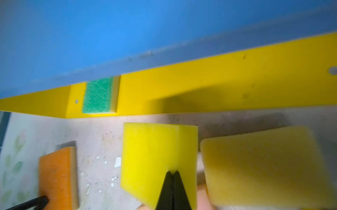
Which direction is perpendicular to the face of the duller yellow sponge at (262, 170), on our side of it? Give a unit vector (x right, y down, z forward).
(-0.37, -0.25, -0.90)
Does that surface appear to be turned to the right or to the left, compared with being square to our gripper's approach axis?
Left.
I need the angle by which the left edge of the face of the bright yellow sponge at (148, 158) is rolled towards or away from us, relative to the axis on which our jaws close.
Away by 42 degrees.
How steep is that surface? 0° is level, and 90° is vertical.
21 degrees.
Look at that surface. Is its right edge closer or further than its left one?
Closer.
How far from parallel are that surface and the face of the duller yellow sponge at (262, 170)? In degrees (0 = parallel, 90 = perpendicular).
22 degrees.
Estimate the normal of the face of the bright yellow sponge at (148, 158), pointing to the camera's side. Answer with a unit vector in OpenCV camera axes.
(-0.68, -0.15, -0.72)
